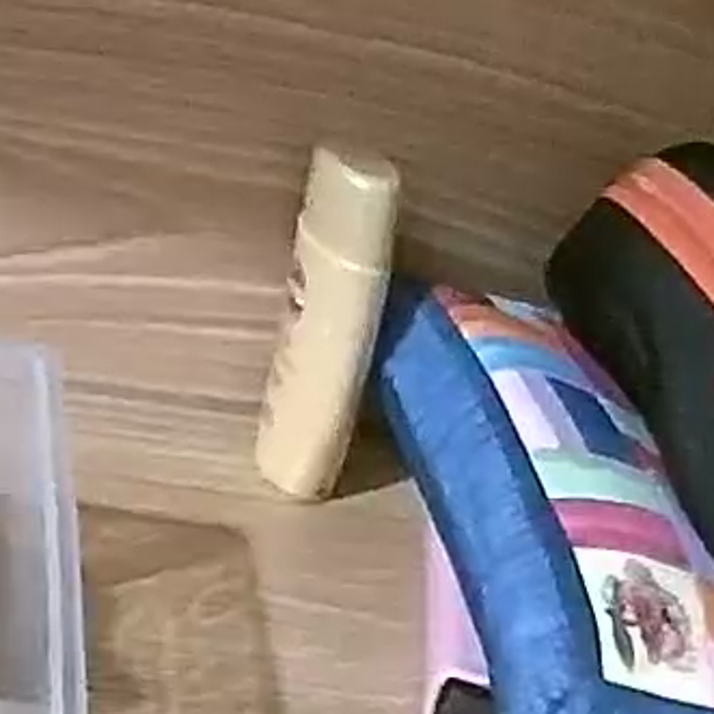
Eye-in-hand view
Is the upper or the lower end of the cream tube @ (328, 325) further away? lower
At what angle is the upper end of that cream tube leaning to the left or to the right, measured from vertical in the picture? right by 12 degrees
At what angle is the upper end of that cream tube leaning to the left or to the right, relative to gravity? 0 degrees
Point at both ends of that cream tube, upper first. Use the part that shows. (360, 150) and (287, 499)
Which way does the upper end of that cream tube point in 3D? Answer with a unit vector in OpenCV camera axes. x=0.25, y=-0.88, z=-0.40
